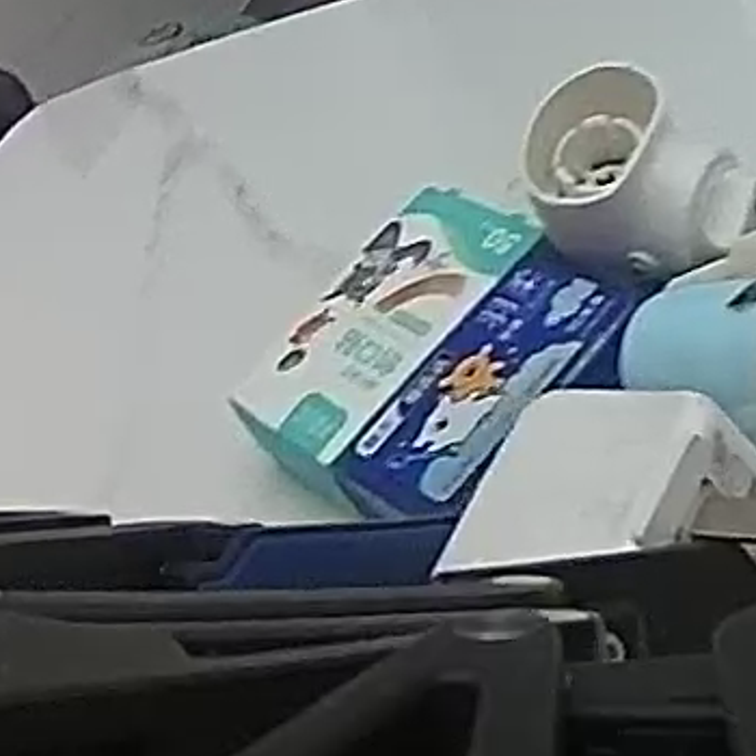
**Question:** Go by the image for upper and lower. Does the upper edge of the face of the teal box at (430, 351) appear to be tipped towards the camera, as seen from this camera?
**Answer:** No

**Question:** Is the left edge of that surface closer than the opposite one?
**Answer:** No

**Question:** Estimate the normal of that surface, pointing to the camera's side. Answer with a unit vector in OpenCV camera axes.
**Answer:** (-0.53, -0.67, -0.52)

